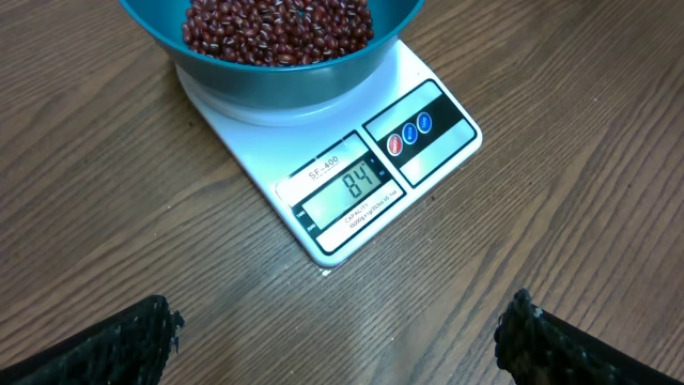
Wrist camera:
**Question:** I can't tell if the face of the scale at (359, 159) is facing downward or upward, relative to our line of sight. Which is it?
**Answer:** upward

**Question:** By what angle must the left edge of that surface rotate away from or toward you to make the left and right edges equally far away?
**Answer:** turn it 12° away from me

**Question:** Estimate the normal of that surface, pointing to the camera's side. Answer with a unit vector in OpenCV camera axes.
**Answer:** (0.14, -0.24, -0.96)

